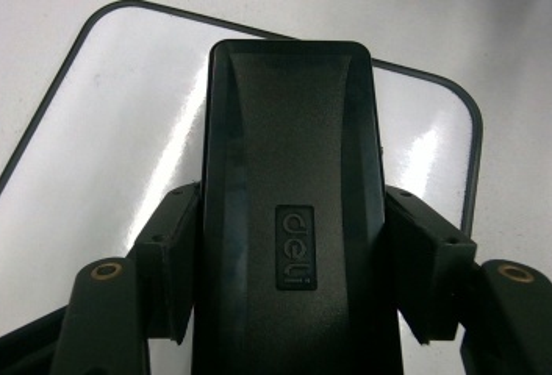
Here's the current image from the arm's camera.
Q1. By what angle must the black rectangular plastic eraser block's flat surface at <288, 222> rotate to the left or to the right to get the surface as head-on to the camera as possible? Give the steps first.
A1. Normal (right, down, forward): [0.08, -0.31, -0.95]
Result: turn it left by 7 degrees

